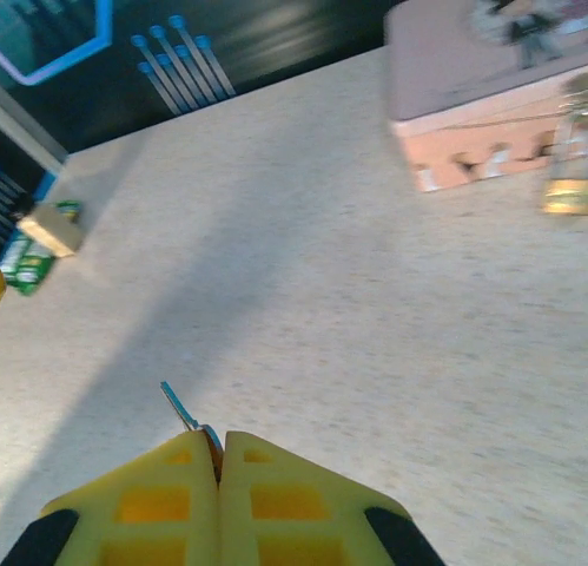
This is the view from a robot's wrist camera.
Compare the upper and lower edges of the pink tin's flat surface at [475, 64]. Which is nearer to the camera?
lower
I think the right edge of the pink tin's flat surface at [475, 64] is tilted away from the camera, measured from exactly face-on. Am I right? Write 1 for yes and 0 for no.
0
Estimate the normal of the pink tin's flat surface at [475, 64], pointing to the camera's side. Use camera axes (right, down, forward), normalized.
(-0.39, -0.52, -0.76)
